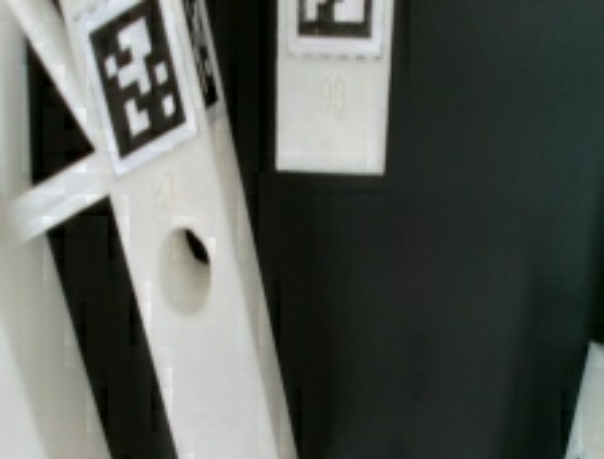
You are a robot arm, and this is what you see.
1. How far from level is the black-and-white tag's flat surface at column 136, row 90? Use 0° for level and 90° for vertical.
1°
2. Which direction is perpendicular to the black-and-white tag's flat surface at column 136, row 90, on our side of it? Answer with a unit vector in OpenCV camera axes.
[-0.01, 0.25, -0.97]
